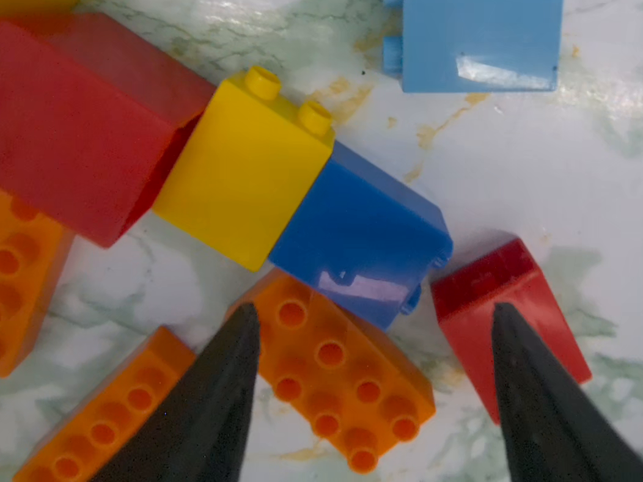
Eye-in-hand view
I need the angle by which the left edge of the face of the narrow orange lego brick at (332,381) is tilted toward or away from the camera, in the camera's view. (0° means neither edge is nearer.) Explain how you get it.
Normal (right, down, forward): x=-0.10, y=0.49, z=-0.86
Result: Away by 5°.
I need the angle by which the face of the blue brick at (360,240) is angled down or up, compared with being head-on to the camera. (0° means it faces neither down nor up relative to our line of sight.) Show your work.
Normal (right, down, forward): x=-0.08, y=0.51, z=-0.86
Result: Down by 31°.
